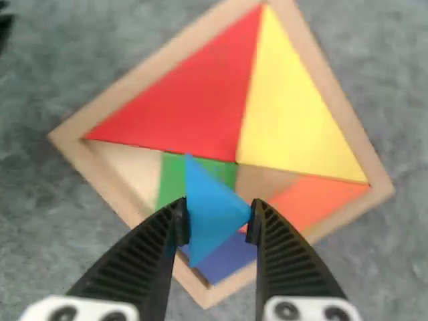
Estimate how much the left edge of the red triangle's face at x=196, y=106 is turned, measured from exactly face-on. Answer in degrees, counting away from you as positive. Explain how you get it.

Normal (right, down, forward): (0.05, 0.27, -0.96)
Result: 0

